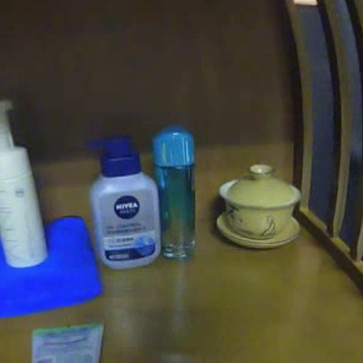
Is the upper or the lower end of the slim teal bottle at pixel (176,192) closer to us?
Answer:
The upper end.
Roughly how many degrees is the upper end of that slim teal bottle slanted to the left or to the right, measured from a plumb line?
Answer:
To the right by 1 degree.
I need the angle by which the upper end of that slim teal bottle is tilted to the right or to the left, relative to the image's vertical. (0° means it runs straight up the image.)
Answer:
To the left by 3 degrees.
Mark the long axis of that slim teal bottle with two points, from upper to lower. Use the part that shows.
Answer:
(171,125) and (178,259)
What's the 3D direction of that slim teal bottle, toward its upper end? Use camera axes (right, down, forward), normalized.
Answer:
(-0.03, -0.95, -0.32)
